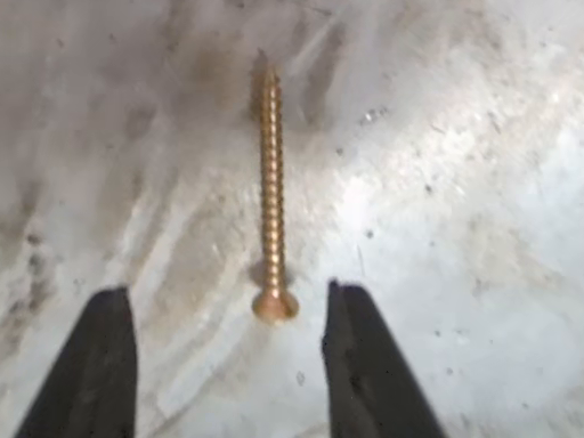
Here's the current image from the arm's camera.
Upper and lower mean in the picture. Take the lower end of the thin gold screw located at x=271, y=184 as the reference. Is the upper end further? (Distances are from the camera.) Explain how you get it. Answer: Ends: upper x=268, y=58; lower x=275, y=322
Axis, lower to upper (right, down, forward): x=-0.01, y=-0.86, z=-0.52
Result: No
